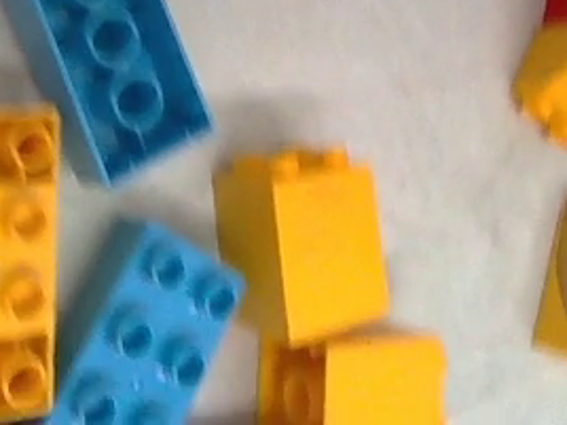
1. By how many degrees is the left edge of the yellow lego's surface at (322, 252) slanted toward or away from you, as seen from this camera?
36 deg toward
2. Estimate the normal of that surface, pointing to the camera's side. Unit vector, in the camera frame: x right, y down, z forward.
x=0.54, y=0.08, z=-0.84
